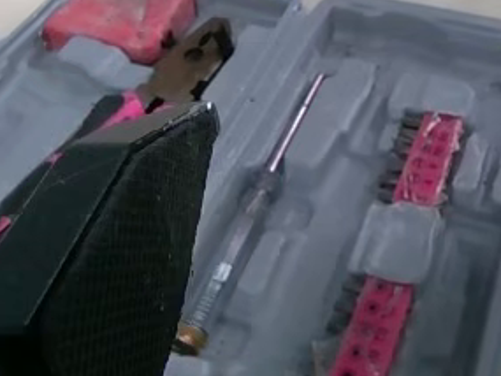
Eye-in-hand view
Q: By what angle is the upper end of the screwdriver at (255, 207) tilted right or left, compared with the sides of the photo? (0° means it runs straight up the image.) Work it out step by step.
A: Ends: upper (319, 71); lower (185, 355)
Result: 25 deg right
